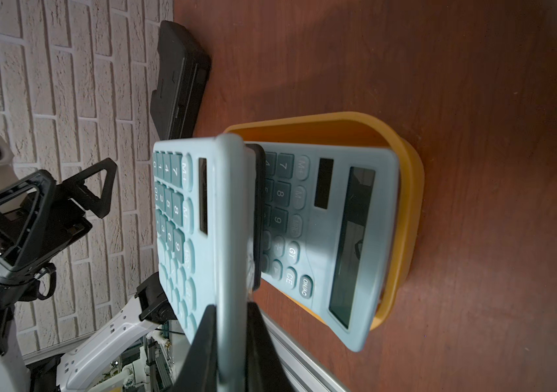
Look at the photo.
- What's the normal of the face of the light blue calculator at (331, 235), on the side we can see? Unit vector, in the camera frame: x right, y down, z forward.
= x=-0.56, y=0.07, z=-0.82
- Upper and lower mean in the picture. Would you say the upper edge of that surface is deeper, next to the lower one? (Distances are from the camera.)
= No
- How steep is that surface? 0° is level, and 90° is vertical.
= 11°
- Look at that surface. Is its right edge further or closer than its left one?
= Closer
